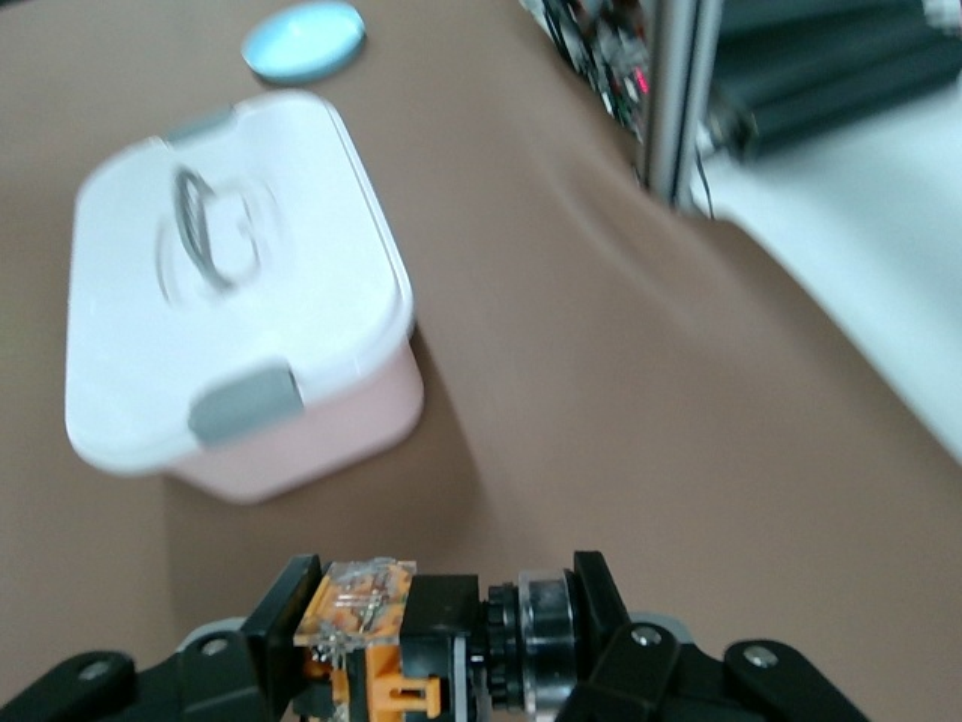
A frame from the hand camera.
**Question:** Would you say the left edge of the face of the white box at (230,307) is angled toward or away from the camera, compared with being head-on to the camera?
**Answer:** away

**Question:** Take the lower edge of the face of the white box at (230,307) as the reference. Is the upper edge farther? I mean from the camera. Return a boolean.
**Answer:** true

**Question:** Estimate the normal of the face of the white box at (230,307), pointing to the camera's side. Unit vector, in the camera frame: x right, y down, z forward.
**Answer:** [-0.17, -0.54, -0.83]

